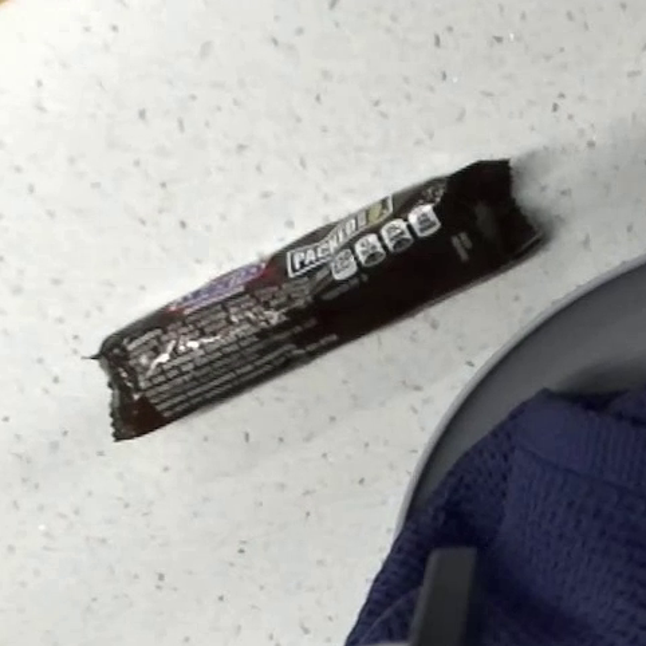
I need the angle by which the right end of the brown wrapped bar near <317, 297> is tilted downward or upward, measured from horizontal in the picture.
26° upward.
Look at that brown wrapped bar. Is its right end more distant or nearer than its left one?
Nearer.
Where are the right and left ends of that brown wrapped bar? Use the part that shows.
<527, 195> and <93, 405>
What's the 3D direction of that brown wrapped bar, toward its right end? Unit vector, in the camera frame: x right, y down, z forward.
x=0.85, y=-0.43, z=-0.30
